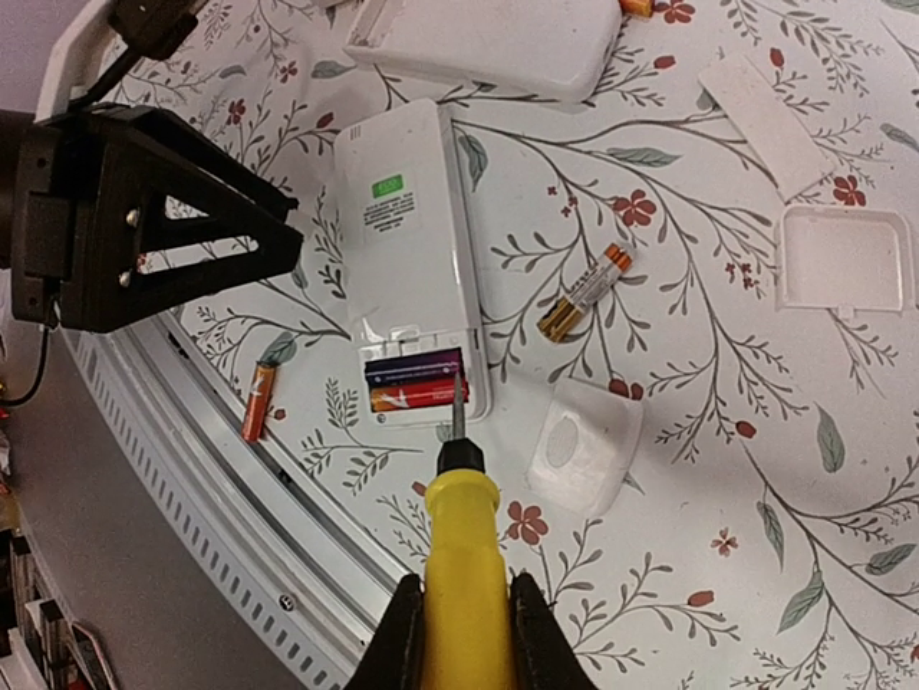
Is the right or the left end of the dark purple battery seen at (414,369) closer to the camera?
right

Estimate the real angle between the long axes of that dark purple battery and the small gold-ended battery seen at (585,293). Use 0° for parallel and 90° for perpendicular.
37 deg

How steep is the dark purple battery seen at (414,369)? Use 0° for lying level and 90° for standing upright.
1 deg

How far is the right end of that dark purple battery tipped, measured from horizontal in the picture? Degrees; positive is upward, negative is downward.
8

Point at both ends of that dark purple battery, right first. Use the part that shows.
(463,362) and (365,375)

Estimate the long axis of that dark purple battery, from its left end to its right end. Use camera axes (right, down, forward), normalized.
(0.92, -0.14, -0.37)

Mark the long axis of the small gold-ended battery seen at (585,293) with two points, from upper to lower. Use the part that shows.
(625,250) and (545,335)

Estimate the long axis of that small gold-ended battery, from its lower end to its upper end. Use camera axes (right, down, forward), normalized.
(0.64, -0.70, -0.31)

